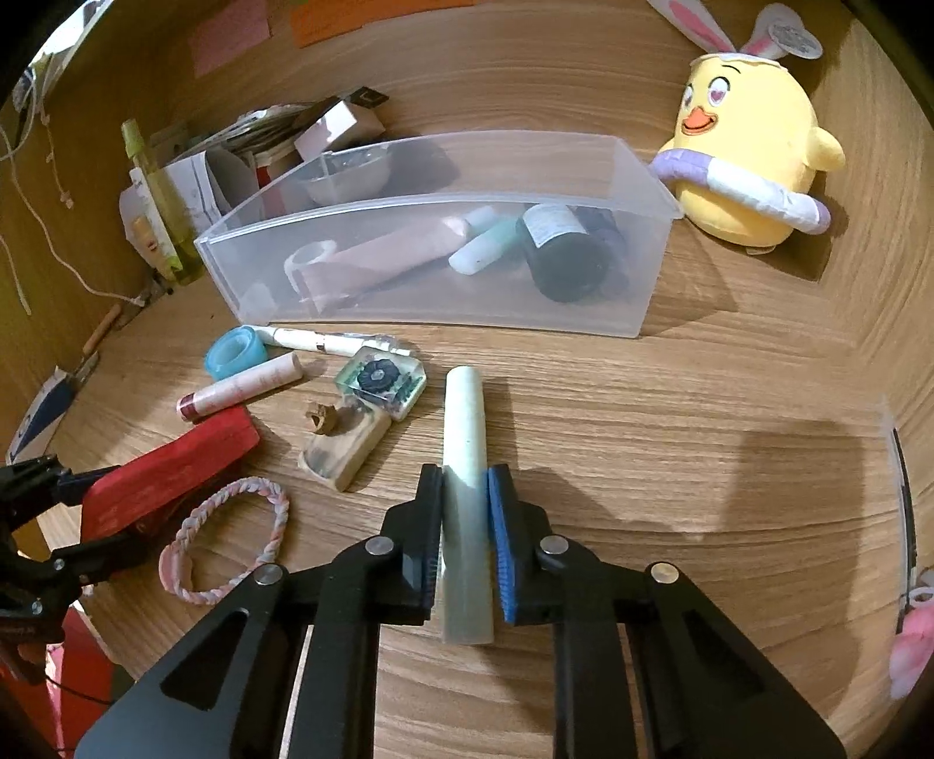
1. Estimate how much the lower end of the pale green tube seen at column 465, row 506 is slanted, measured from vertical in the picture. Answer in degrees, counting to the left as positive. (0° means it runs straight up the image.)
0
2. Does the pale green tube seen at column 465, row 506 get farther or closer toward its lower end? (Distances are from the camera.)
Closer
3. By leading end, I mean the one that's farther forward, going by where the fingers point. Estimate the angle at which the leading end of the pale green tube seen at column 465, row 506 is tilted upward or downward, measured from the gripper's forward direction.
37° up
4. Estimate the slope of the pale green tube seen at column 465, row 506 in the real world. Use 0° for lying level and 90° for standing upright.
2°
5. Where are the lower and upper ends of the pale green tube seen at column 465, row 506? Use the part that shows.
column 465, row 644 and column 464, row 366
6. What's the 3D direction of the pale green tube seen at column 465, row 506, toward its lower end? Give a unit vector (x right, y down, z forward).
x=0.01, y=0.77, z=-0.64
